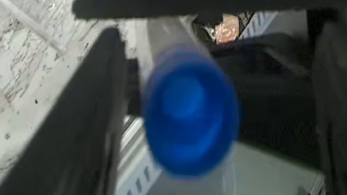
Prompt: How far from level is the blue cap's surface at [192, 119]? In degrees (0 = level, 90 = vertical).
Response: 45 degrees

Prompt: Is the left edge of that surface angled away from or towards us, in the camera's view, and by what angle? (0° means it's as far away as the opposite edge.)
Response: Towards by 11 degrees

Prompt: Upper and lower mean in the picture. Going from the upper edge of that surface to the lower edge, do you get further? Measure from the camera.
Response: Yes

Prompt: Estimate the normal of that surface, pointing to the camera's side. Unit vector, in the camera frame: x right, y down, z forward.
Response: [0.15, 0.20, -0.97]

